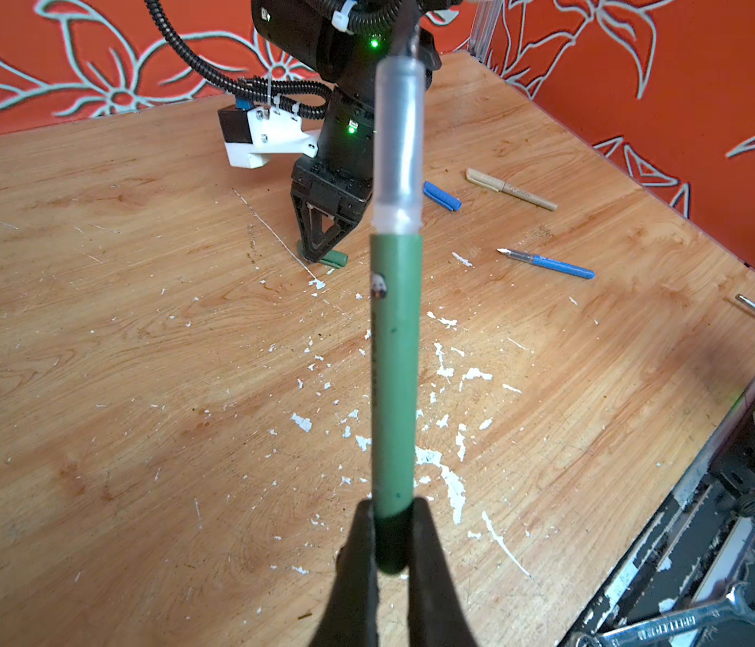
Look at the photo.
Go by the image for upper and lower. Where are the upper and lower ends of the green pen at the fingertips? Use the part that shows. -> column 400, row 34 and column 392, row 573
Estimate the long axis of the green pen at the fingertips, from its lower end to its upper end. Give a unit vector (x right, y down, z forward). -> x=0.01, y=-0.99, z=-0.16
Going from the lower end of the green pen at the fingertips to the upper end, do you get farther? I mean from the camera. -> No.
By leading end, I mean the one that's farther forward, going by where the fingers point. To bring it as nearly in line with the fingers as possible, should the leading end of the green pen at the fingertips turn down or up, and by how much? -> Turn it 70 degrees down.
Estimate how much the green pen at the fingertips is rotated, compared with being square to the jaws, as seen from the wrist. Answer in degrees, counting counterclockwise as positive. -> -1
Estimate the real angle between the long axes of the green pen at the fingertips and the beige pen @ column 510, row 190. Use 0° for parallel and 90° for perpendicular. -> 71 degrees.
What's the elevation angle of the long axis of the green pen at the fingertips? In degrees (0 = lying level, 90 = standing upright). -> 41 degrees.
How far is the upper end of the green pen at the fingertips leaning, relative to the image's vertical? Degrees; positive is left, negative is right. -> -1
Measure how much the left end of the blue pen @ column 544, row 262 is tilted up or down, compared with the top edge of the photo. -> 15 degrees up.
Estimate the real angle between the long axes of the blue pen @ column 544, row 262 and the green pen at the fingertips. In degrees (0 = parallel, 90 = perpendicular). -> 77 degrees.
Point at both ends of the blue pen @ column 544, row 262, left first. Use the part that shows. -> column 497, row 250 and column 595, row 276
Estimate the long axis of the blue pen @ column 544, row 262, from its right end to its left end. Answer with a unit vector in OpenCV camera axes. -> x=-0.97, y=-0.25, z=0.07
